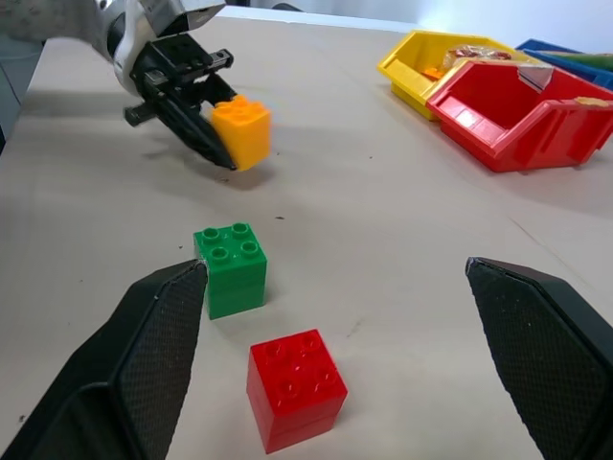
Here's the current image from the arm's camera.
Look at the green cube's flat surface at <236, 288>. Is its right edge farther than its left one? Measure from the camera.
yes
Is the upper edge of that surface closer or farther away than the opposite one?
closer
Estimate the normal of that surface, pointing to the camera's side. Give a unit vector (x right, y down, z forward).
x=0.44, y=0.60, z=-0.67
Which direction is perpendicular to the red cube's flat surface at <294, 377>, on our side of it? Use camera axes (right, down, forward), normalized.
x=0.14, y=-0.71, z=-0.69
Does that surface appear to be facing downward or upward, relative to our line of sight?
upward
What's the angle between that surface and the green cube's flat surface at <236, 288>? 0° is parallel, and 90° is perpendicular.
84°
